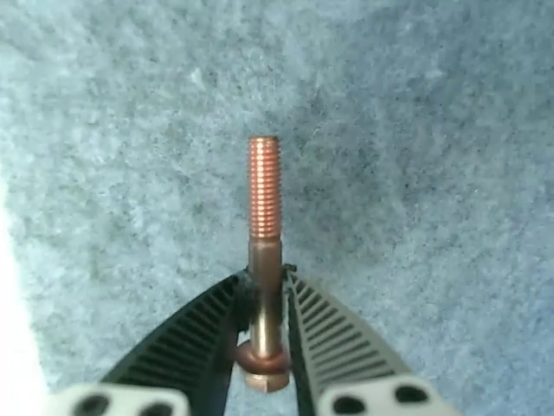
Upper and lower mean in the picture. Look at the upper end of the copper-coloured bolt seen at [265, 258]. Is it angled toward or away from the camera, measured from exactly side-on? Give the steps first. Ends: upper [264, 136]; lower [266, 392]
Axis, lower to upper (right, down, forward): (0.00, -0.98, -0.18)
Result: toward the camera
